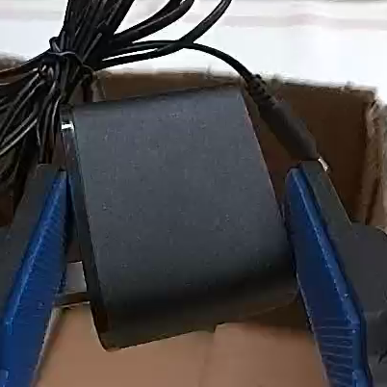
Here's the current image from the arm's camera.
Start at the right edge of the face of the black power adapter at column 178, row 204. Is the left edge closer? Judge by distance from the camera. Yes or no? Yes.
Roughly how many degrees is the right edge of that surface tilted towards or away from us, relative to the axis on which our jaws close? 8° away.
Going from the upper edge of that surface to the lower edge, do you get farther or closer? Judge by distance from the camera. Closer.
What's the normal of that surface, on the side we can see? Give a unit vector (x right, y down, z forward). x=0.17, y=-0.32, z=-0.93
